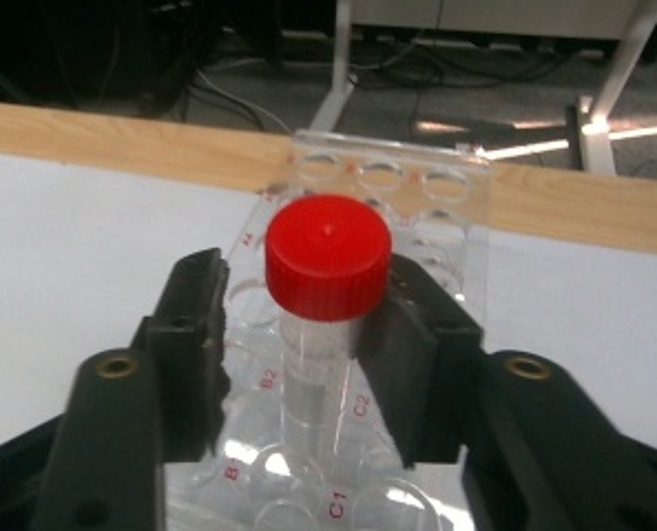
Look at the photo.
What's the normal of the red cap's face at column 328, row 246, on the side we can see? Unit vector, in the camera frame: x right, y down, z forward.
x=0.12, y=-0.57, z=-0.81
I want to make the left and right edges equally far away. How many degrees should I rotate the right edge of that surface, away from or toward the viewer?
turn it 8° toward the viewer
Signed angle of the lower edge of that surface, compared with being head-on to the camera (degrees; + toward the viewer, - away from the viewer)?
37
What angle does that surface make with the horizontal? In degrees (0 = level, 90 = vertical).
9°
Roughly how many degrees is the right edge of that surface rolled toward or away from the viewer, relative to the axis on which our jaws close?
2° toward
